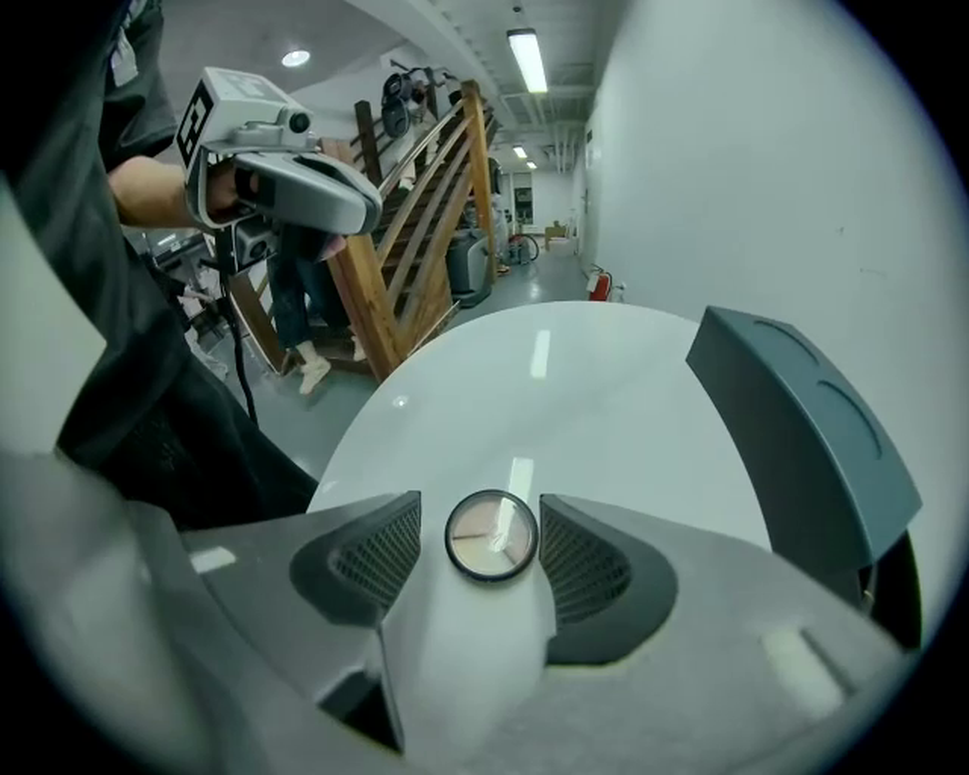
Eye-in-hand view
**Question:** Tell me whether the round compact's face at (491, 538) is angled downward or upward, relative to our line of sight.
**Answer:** up

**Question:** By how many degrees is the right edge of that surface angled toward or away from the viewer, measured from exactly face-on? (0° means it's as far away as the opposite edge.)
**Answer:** toward by 5 deg

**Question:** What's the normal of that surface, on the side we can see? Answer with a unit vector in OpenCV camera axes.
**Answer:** (-0.11, -0.74, -0.66)

